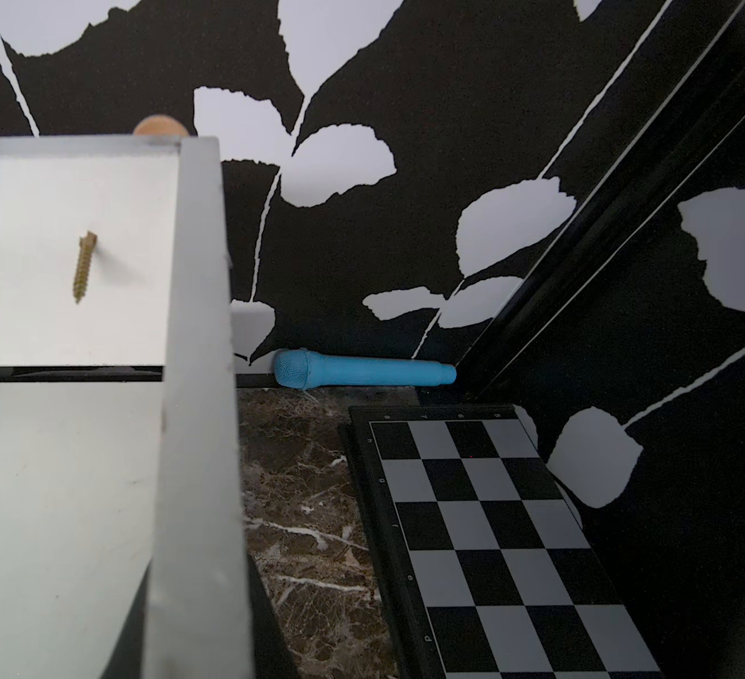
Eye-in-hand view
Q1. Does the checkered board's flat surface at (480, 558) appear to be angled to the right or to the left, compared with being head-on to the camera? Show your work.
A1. Normal (right, down, forward): x=0.31, y=-0.64, z=-0.70
Result: Right.

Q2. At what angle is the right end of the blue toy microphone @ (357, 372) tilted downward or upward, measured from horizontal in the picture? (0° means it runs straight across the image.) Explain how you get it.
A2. Ends: right (456, 375); left (273, 368)
Result: Down by 2 deg.

